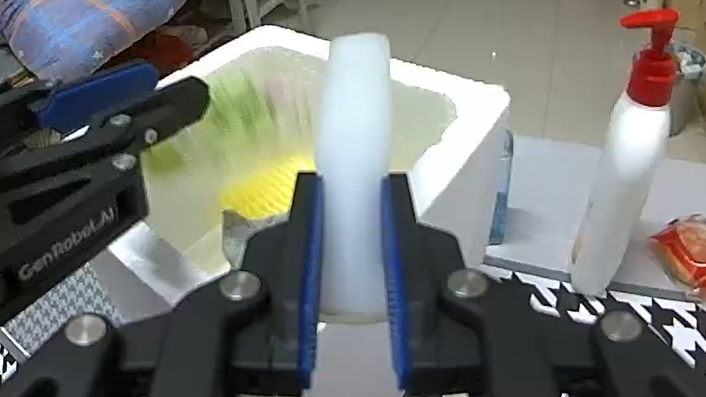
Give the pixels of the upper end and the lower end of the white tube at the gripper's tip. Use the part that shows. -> (354, 34) and (349, 321)
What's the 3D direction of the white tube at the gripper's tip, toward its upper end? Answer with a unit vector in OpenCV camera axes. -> x=0.01, y=-0.90, z=0.43
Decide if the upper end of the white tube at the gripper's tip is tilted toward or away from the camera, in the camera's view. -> Away.
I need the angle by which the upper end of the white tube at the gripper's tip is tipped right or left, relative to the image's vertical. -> Right by 1 deg.
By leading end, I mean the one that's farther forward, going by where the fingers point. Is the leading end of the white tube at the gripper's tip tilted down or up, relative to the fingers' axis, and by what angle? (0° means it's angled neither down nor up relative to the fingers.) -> Up by 33 deg.
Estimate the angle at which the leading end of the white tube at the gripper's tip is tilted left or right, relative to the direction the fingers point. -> Right by 1 deg.
